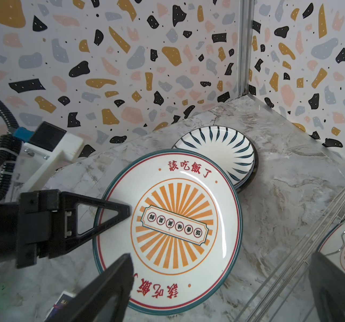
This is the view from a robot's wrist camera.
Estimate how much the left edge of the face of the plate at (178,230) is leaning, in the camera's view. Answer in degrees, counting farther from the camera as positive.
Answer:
9
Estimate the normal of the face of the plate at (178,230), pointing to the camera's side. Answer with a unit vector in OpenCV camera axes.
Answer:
(-0.20, -0.30, -0.93)
